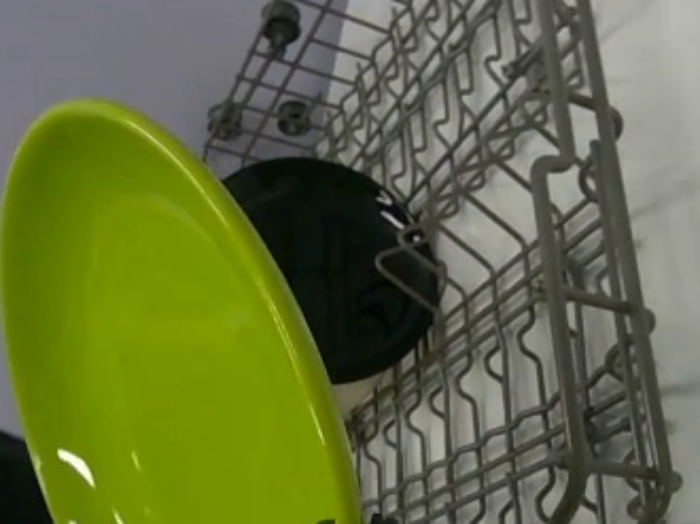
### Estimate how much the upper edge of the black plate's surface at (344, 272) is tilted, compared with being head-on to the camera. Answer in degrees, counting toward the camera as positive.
-23

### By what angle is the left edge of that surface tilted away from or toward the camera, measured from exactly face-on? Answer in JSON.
{"direction": "toward", "degrees": 3}

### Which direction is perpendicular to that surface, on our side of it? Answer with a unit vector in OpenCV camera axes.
x=0.05, y=-0.40, z=-0.92

